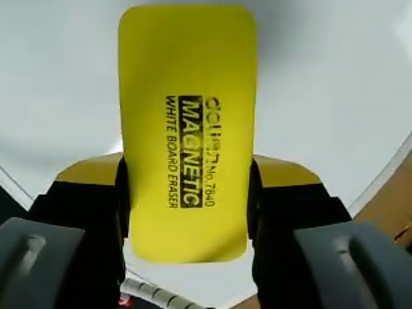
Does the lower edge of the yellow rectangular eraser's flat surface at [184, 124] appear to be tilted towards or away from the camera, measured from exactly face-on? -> away
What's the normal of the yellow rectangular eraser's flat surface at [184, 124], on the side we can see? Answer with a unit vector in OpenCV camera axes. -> [0.10, 0.31, -0.95]
